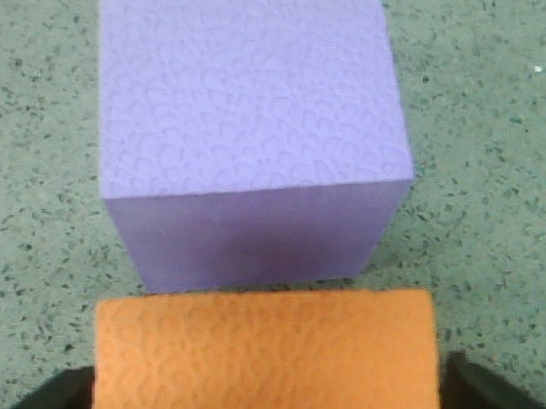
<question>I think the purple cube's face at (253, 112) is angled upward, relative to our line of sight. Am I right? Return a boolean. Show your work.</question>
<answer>Normal (right, down, forward): [0.04, -0.44, -0.90]
Result: True</answer>
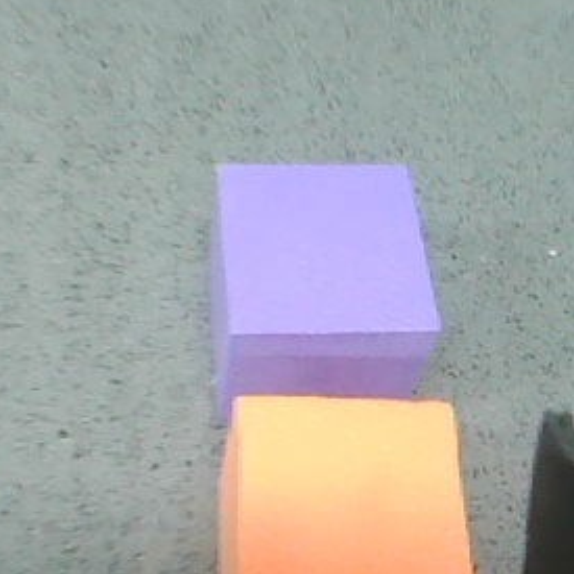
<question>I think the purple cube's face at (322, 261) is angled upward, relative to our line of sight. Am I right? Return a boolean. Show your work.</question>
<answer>Normal (right, down, forward): [0.11, -0.54, -0.84]
Result: True</answer>
